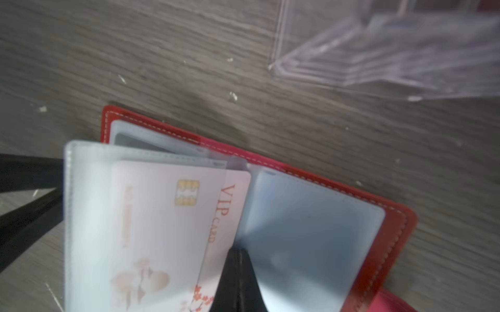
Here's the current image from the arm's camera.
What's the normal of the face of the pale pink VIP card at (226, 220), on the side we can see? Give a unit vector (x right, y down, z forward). (0.49, 0.27, -0.83)
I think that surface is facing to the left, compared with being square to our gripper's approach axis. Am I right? No.
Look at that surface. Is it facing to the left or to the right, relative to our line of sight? To the right.
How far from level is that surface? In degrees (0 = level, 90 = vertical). 38°.
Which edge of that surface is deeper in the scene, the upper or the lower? The lower edge.
